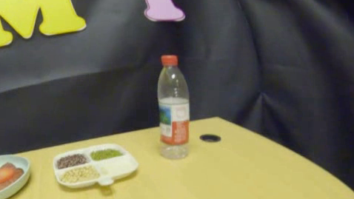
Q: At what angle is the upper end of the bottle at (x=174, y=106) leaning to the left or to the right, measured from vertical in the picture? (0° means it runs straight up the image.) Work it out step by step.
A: Ends: upper (x=168, y=55); lower (x=174, y=158)
Result: 3° to the left
